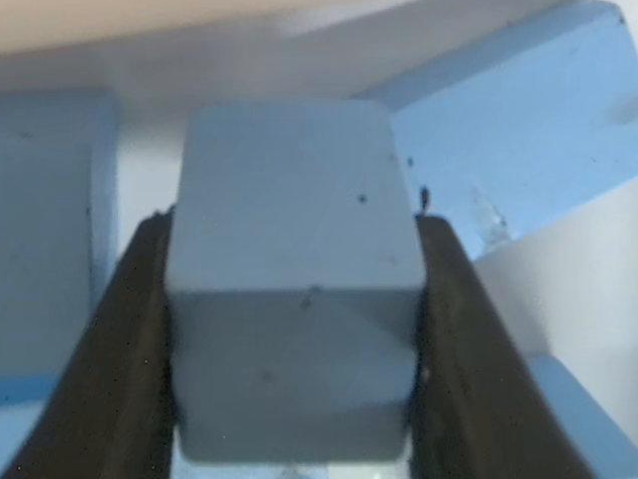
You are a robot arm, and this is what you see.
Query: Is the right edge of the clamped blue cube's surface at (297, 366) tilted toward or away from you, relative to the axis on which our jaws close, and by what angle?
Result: 1° away
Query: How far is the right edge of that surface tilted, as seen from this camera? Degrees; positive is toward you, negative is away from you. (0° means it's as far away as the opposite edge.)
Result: -2
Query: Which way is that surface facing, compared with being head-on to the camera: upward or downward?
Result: Down
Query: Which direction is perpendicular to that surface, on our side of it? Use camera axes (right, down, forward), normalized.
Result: x=0.05, y=0.63, z=-0.77
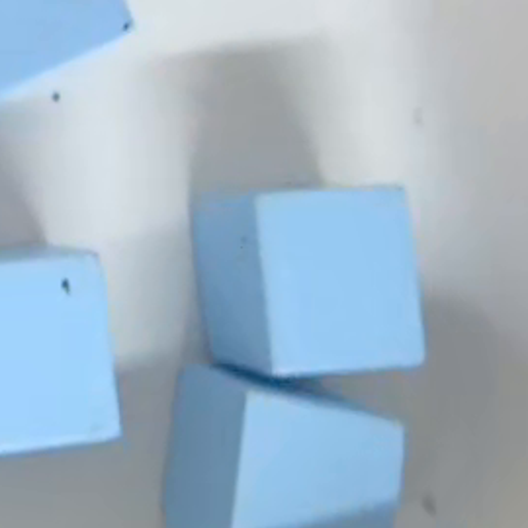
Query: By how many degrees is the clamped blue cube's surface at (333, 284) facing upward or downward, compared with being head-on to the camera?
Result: 3° down
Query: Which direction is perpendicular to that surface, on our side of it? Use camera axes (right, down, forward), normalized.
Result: x=0.41, y=0.03, z=-0.91
